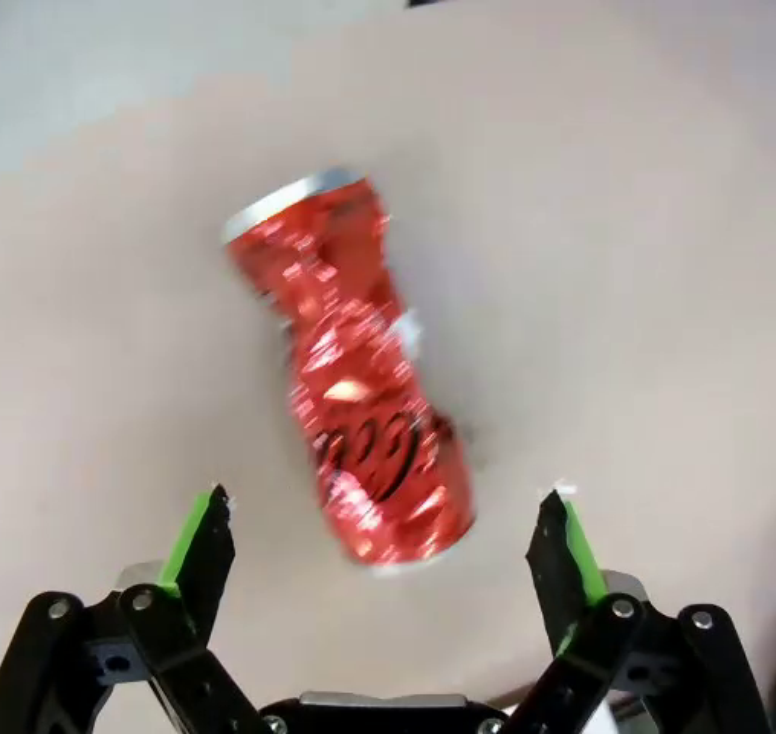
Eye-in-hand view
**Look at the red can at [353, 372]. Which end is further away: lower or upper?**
lower

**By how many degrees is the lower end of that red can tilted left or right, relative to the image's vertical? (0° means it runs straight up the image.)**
right by 18 degrees

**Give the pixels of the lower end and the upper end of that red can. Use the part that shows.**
[415, 562] and [291, 182]

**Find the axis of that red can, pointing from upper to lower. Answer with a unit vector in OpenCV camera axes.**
x=0.29, y=0.94, z=0.18

